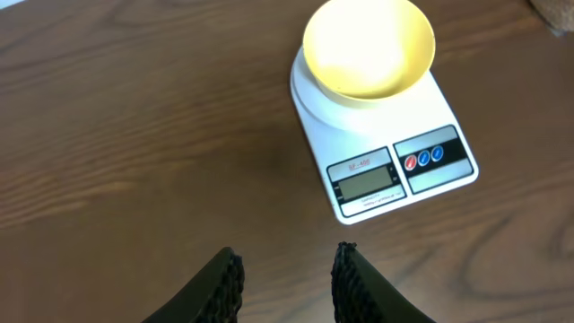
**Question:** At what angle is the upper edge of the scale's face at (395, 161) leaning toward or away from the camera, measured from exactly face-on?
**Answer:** Away from the camera by 11 degrees.

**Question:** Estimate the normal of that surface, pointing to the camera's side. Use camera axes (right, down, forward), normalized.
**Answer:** (-0.07, -0.19, -0.98)

